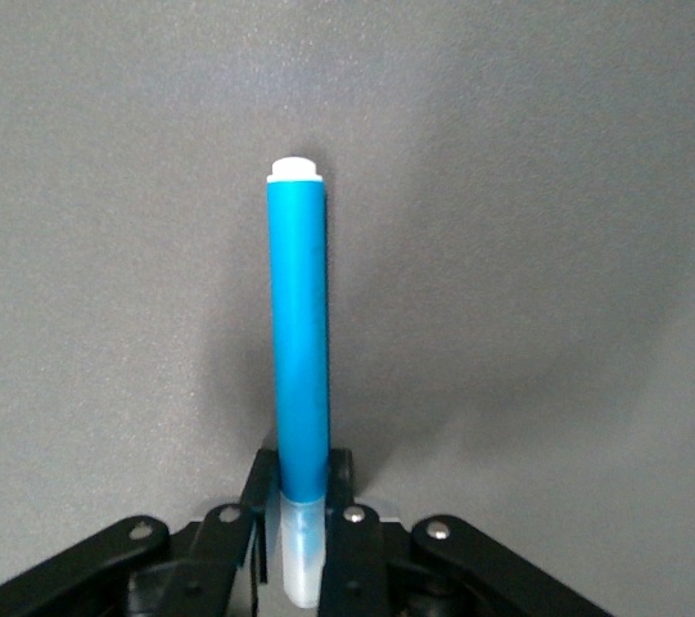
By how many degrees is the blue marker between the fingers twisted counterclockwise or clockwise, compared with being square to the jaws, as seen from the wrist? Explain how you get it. Ends: lower x=308, y=607; upper x=297, y=157
Axis, upper to lower (right, down, forward): [0.00, 0.98, 0.20]
Fingers: [-0.05, -0.11, 0.99]
Result: 0 degrees
